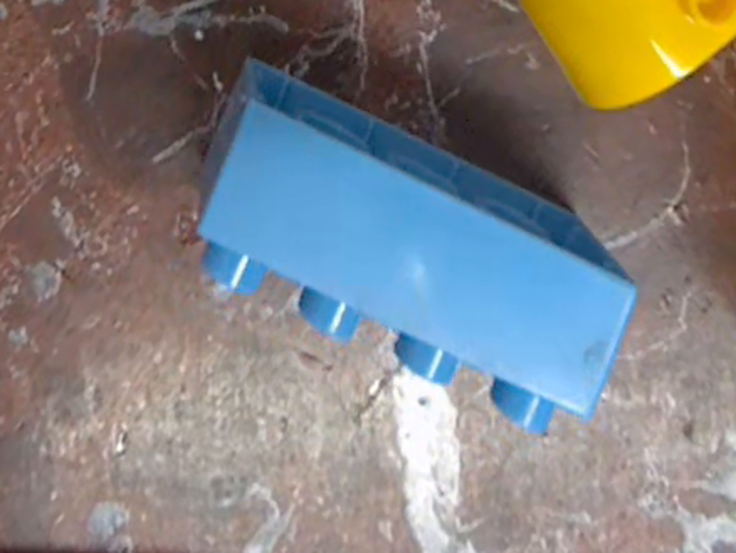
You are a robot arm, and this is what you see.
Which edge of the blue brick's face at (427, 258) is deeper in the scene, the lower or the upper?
Lower
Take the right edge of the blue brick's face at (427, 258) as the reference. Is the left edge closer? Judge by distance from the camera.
Yes
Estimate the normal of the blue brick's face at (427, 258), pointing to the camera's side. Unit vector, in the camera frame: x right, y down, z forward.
x=0.11, y=0.34, z=-0.93
